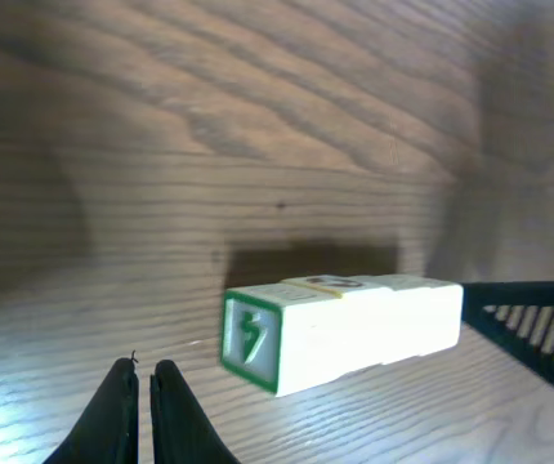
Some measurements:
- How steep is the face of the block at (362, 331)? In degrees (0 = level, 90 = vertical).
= 1°
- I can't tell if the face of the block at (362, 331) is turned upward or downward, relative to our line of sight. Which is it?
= Down
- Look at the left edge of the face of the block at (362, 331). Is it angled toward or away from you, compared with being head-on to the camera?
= Toward
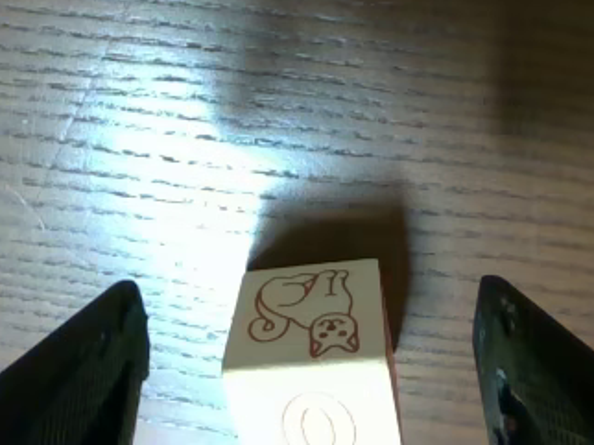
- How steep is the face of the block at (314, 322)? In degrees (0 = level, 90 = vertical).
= 89°
